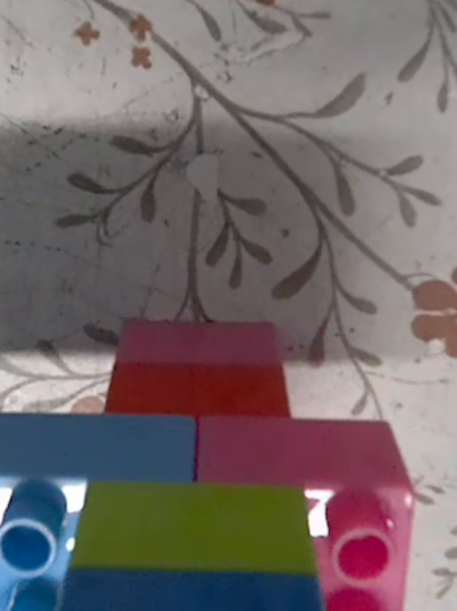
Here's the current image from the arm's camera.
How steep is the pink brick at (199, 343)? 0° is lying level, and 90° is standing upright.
1 deg
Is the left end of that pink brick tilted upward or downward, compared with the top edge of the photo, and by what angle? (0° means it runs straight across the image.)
upward by 1 deg
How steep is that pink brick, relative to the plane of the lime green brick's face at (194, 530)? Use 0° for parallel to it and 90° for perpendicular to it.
2 deg
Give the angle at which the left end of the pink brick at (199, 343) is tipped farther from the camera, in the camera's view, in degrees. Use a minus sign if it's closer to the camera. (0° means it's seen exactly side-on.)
2
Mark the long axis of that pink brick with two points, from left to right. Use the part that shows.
(115, 342) and (282, 345)
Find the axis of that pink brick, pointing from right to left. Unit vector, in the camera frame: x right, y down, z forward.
[-1.00, -0.01, 0.00]
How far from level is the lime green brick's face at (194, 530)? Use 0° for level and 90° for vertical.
90 deg
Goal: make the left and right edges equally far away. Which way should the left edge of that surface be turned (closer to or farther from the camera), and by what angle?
turn it farther from the camera by 3 deg
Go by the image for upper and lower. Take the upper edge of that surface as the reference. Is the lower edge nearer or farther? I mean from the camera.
nearer
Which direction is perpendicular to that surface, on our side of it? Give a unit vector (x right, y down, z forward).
[0.05, -0.93, -0.36]
